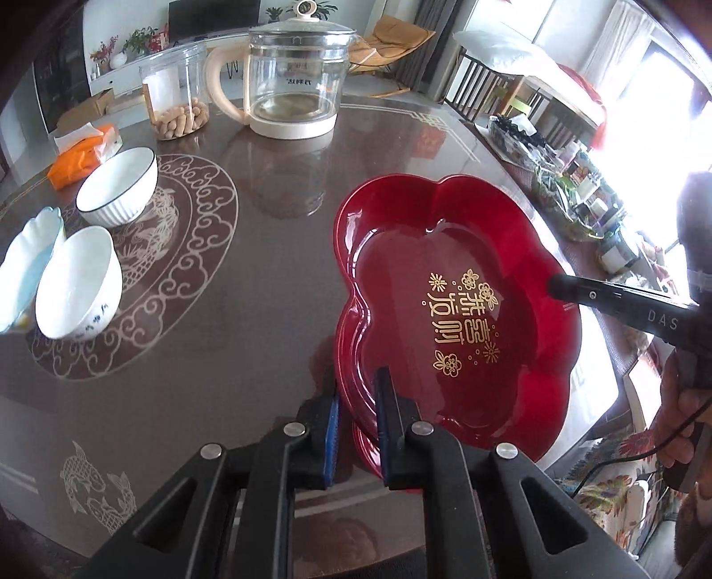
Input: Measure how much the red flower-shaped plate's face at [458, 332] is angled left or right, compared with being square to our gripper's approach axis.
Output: 14° right.
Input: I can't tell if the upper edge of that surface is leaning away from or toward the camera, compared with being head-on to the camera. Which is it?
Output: Away from the camera.
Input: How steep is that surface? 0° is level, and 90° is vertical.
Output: 6°.
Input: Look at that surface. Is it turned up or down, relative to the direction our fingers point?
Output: Up.
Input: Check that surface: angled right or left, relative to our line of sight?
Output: Right.
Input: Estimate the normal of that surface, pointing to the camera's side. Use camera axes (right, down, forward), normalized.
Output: x=0.20, y=-0.39, z=-0.90
